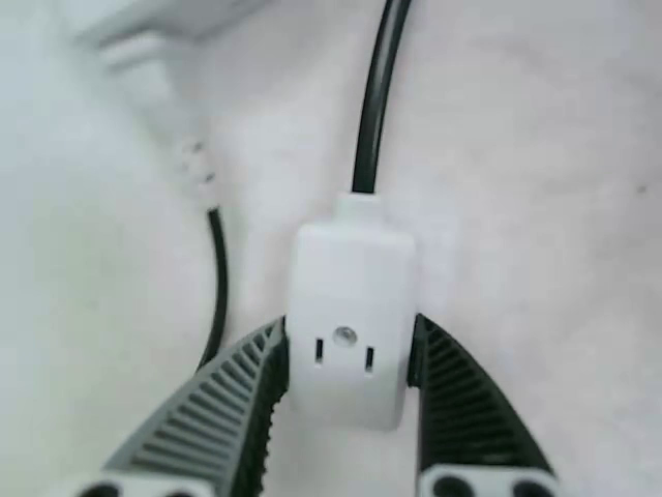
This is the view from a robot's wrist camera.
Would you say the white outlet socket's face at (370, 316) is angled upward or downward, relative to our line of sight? downward
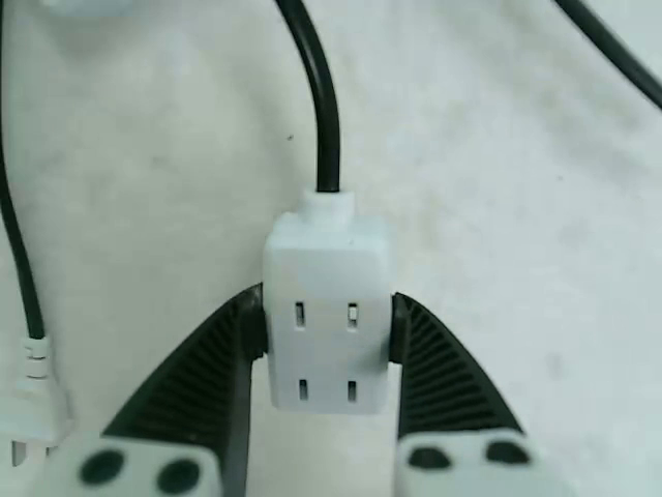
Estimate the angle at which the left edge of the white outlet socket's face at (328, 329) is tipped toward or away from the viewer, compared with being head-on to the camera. away from the viewer by 9 deg
